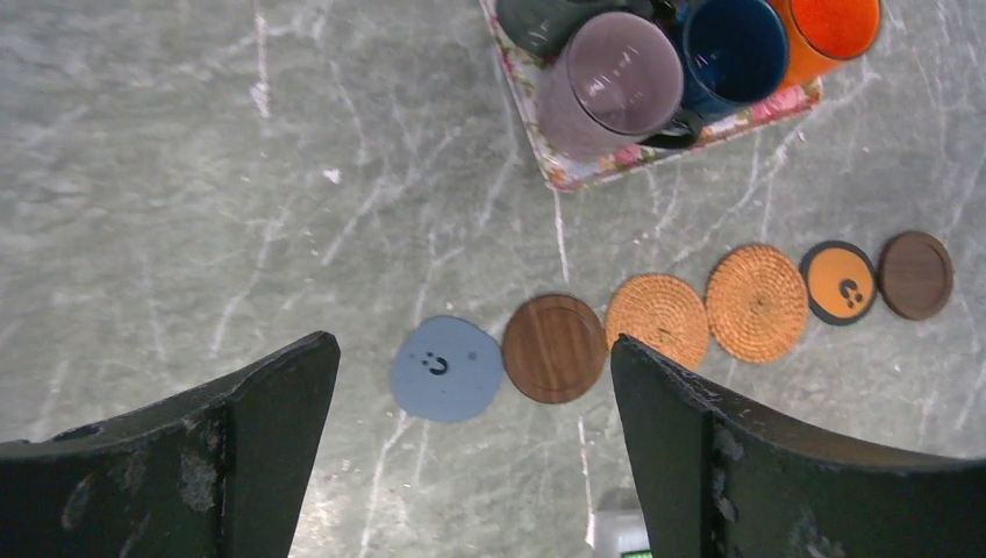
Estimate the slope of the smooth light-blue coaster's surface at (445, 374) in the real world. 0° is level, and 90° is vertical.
1 degree
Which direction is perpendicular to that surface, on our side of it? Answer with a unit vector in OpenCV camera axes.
[0.21, -0.03, -0.98]
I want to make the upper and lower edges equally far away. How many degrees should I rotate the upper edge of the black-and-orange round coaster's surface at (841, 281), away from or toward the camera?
turn it toward the camera by 4 degrees
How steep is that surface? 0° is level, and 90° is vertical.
0 degrees
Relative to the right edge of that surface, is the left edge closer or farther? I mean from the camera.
closer
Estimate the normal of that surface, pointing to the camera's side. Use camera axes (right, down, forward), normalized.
[0.21, -0.05, -0.98]
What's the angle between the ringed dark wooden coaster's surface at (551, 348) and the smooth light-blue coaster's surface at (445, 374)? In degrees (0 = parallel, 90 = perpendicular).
1 degree
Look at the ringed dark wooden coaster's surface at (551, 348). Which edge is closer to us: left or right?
left
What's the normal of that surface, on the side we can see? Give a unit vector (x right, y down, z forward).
[0.22, -0.04, -0.98]
